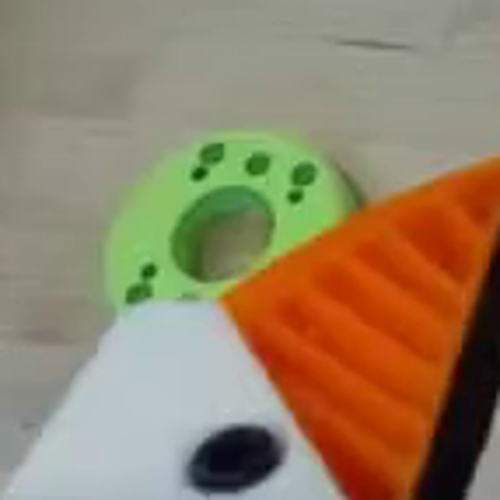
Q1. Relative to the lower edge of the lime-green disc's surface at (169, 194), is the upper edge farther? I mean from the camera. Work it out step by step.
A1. Normal (right, down, forward): [-0.41, -0.36, -0.83]
Result: Yes.

